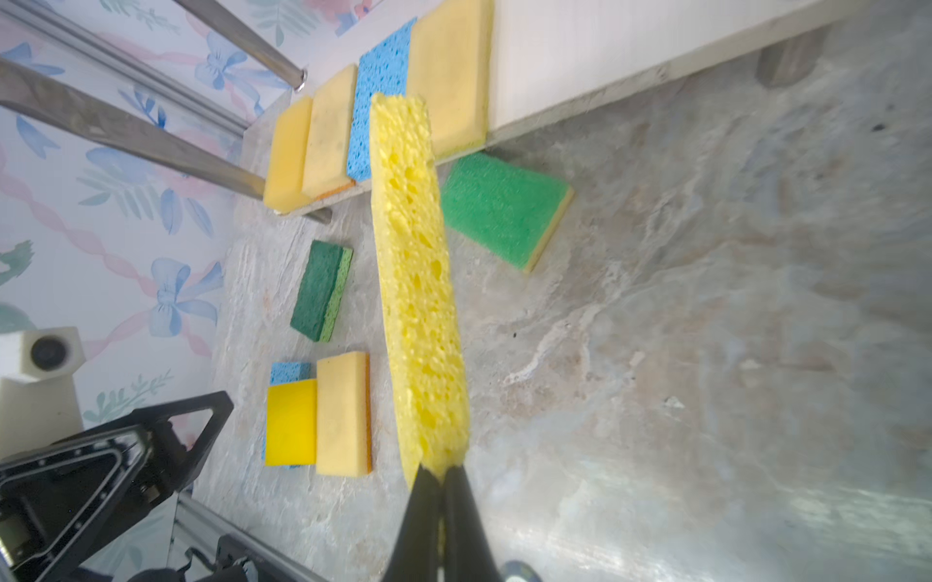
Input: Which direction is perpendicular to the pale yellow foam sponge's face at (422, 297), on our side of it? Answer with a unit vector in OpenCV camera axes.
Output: (0.28, -0.21, -0.94)
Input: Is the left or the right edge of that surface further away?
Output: The right edge
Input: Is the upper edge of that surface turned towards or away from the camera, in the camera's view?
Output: Away
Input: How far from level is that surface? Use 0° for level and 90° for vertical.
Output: 49°
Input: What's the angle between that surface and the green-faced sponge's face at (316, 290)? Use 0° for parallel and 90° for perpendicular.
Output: 48°
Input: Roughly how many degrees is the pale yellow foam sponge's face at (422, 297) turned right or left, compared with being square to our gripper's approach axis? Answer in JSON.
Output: {"direction": "right", "degrees": 15}
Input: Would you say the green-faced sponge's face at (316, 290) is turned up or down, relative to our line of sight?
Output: Up
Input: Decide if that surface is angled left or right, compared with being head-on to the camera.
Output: Left
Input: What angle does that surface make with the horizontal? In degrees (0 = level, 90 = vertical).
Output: 1°
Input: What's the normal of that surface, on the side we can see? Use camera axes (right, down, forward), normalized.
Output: (-0.53, -0.17, -0.83)
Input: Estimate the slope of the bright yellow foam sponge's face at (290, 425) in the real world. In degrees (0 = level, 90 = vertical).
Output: 13°
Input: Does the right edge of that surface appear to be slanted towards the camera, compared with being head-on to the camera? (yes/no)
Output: Yes
